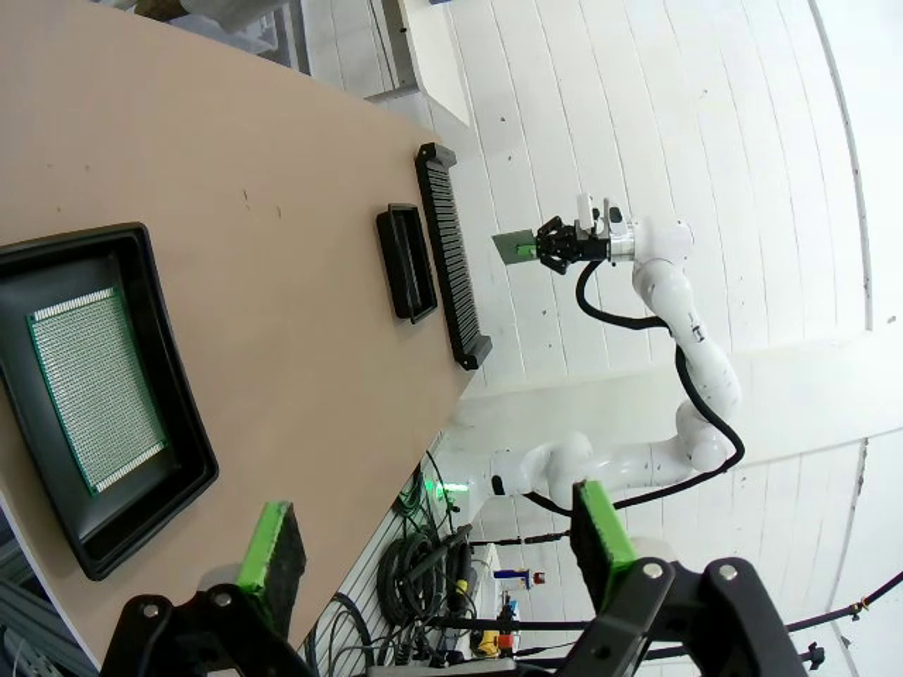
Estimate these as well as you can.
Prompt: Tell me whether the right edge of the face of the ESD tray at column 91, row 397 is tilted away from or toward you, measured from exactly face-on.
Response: away from me

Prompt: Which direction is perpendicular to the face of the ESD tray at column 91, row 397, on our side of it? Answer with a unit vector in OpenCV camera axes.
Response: [0.95, -0.13, -0.27]

